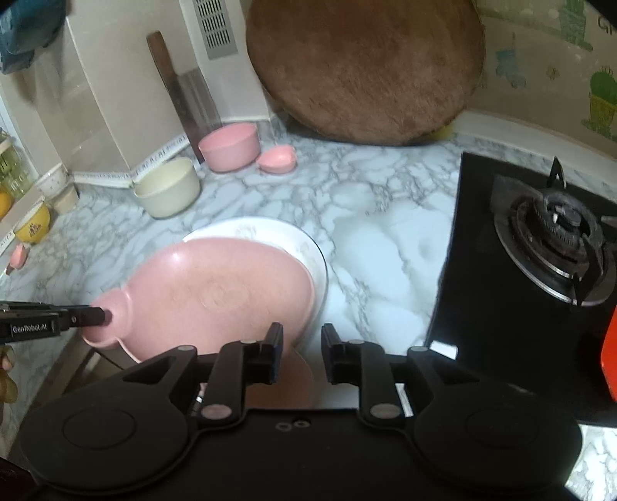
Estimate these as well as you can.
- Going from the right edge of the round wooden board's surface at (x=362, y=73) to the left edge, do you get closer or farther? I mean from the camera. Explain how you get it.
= Normal (right, down, forward): [-0.35, 0.75, -0.57]
Result: farther
